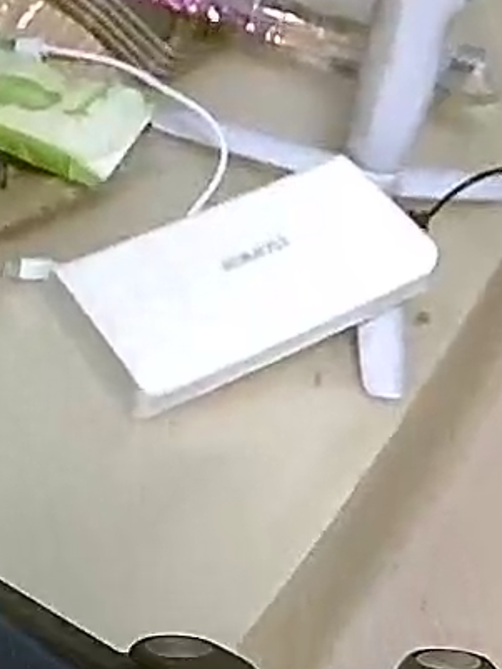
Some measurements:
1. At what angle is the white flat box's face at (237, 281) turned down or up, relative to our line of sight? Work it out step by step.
Normal (right, down, forward): x=0.16, y=-0.64, z=-0.75
Result: 43° up
